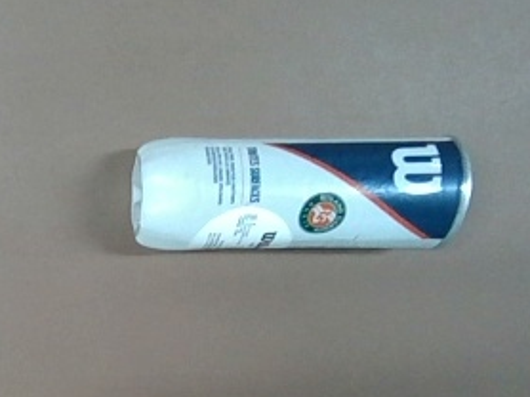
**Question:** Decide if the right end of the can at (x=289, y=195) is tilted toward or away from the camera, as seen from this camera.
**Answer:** Away

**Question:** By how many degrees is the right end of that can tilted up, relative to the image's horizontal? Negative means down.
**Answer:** 0

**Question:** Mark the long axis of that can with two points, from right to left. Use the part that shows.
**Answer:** (x=469, y=196) and (x=131, y=194)

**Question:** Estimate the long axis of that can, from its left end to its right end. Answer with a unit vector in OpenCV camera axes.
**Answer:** [0.96, 0.04, 0.27]

